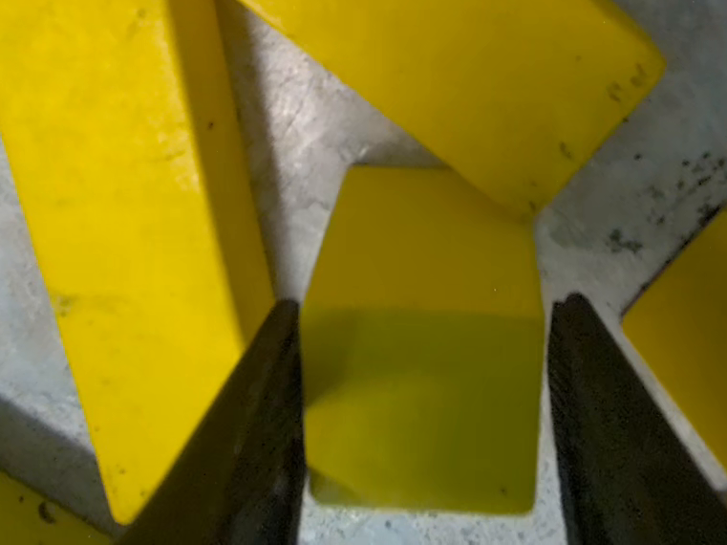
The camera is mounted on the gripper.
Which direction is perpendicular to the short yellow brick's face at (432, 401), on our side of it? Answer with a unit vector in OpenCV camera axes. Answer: (-0.10, 0.57, -0.82)
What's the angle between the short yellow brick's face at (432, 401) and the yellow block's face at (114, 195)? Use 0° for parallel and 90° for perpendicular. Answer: 4°
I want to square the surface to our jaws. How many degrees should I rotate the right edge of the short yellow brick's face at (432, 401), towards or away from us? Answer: turn it away from us by 2°
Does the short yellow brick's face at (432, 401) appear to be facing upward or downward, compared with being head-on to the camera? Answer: down
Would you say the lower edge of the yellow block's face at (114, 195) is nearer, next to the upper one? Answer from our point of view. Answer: no
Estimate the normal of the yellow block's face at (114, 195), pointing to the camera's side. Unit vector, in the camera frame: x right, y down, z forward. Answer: (-0.06, 0.62, -0.78)
